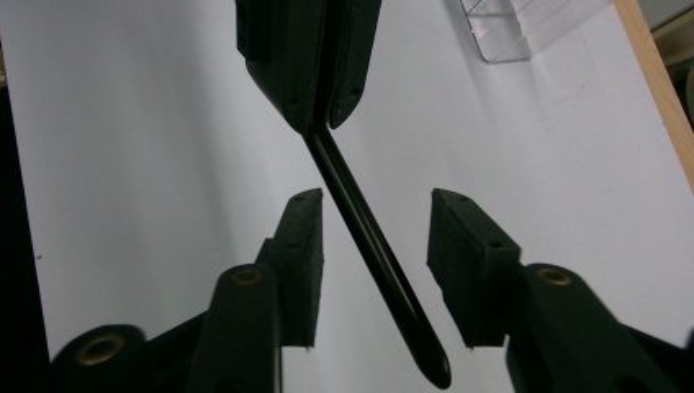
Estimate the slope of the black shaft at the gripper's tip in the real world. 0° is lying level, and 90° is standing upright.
11°
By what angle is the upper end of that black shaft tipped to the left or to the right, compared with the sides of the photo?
Left by 27°
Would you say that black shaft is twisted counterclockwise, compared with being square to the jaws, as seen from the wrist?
Yes
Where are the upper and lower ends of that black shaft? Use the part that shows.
column 314, row 131 and column 445, row 387
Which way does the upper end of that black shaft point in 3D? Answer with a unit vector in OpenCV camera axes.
x=-0.44, y=-0.86, z=0.25
